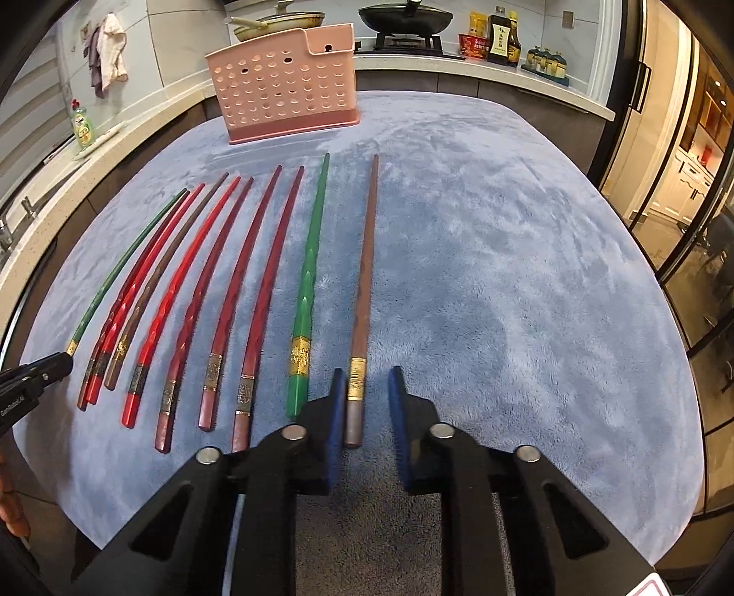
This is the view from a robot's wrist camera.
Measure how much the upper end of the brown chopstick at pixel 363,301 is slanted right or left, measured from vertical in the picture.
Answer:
right by 5 degrees
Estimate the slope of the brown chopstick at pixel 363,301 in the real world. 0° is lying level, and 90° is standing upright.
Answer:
1 degree
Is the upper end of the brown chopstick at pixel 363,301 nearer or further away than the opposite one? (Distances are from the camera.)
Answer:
further away
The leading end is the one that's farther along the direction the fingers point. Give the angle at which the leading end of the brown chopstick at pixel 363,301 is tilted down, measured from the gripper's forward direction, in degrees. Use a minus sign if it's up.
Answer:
-40
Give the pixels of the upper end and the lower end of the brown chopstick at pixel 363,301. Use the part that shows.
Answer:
376,154 and 351,448
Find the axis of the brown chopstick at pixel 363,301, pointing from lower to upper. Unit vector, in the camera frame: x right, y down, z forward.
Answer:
[0.06, -0.80, 0.60]
